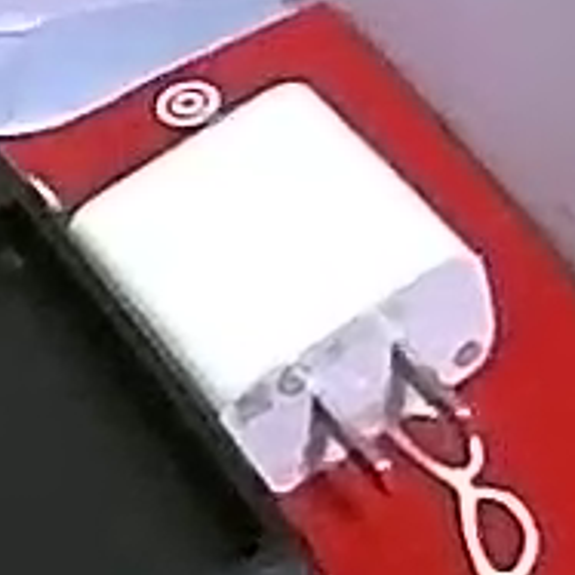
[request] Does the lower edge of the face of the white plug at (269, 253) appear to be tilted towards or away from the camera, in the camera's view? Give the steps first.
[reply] Normal (right, down, forward): (-0.14, -0.64, -0.75)
Result: Towards
